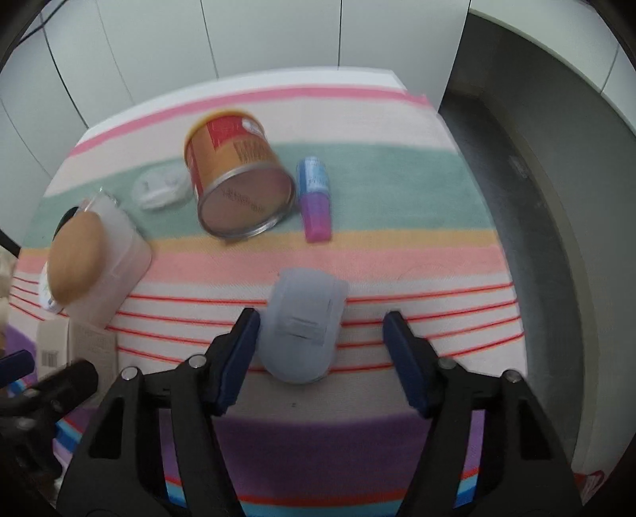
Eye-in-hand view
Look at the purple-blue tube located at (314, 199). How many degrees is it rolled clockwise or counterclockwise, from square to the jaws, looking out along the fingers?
Counterclockwise by 8 degrees
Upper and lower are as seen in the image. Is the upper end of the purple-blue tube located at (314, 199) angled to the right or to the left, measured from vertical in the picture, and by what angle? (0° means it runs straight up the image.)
To the left by 7 degrees
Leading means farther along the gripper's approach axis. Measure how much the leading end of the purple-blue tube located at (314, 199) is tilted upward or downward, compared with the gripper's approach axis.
Upward by 66 degrees
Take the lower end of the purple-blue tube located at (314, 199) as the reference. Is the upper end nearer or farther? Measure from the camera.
Farther
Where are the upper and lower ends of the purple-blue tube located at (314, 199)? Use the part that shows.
(309, 157) and (320, 242)
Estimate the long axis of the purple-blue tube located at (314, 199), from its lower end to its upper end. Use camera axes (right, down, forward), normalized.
(-0.12, -0.98, 0.13)
